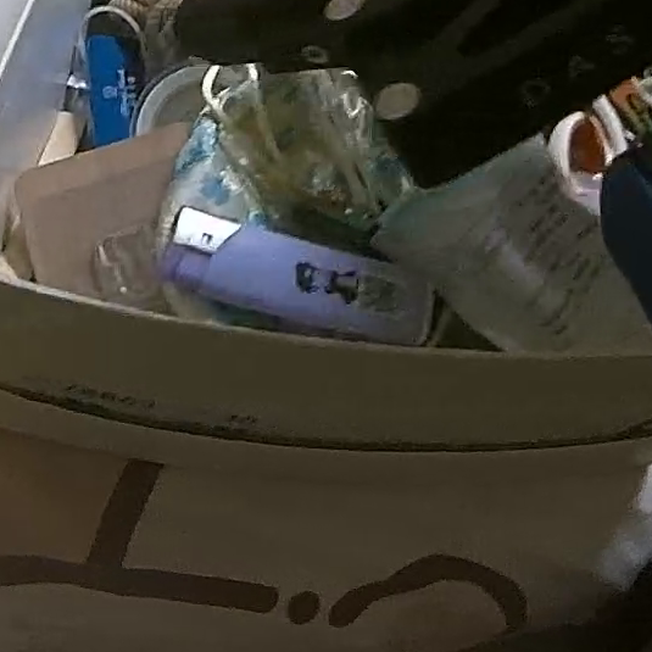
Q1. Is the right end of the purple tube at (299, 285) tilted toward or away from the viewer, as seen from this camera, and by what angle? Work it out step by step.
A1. Ends: right (432, 320); left (167, 242)
Axis, left to right (right, down, forward): (0.92, 0.26, 0.30)
Result: 15° away

